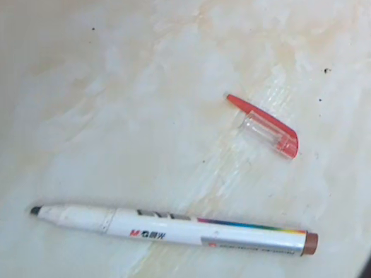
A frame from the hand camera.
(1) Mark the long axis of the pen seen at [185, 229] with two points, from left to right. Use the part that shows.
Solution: [30, 211] and [317, 245]
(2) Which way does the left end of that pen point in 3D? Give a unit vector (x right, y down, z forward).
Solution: [-0.96, -0.28, 0.00]
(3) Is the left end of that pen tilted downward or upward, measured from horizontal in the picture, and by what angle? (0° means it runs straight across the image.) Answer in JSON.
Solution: {"direction": "up", "degrees": 7}
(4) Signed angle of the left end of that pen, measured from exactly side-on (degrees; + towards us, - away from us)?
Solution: 3
